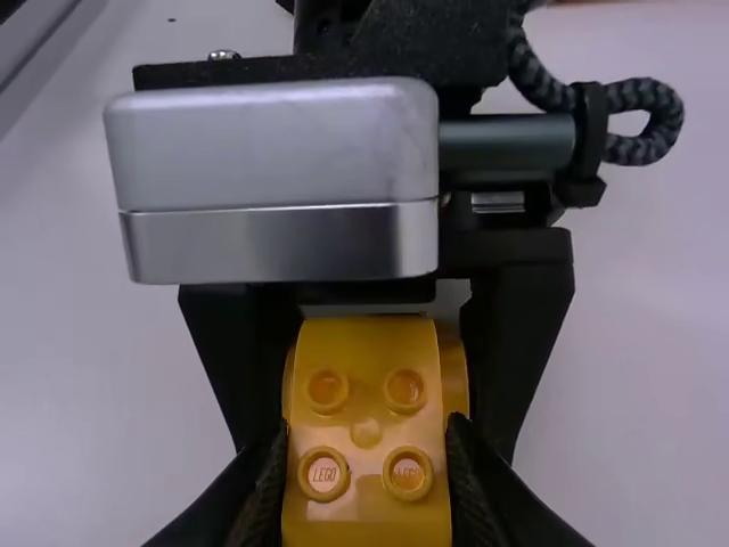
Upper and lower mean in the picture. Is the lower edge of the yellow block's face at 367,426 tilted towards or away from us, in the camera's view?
Towards us
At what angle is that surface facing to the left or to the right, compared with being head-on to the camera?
To the left by 5 deg
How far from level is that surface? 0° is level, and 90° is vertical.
5 deg
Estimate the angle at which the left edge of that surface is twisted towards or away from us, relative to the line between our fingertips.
Away from us by 4 deg
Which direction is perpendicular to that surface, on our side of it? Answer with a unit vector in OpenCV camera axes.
(-0.09, -0.51, -0.85)
